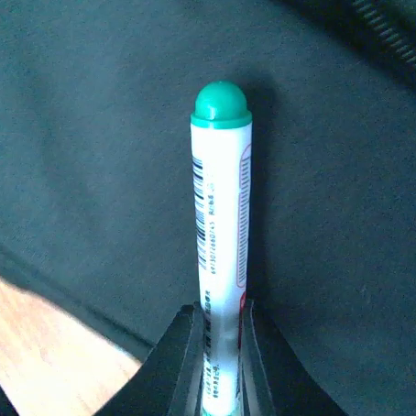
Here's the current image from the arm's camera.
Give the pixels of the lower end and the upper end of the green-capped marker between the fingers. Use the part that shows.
(222, 415) and (220, 81)
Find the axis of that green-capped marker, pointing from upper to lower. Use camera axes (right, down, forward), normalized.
[0.02, 0.91, 0.42]
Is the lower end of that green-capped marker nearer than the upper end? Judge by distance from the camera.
nope
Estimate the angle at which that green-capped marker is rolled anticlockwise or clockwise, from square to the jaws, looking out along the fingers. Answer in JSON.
{"direction": "anticlockwise", "degrees": 1}
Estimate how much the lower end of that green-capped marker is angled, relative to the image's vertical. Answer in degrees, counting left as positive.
0
